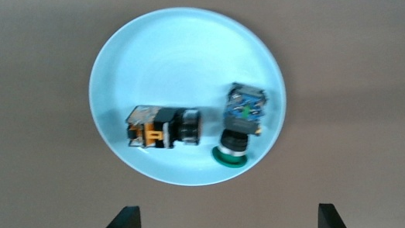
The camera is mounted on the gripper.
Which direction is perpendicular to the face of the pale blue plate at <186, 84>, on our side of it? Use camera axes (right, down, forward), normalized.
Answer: x=-0.09, y=0.42, z=-0.90
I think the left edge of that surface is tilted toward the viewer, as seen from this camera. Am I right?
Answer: no
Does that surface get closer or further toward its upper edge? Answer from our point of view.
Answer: closer
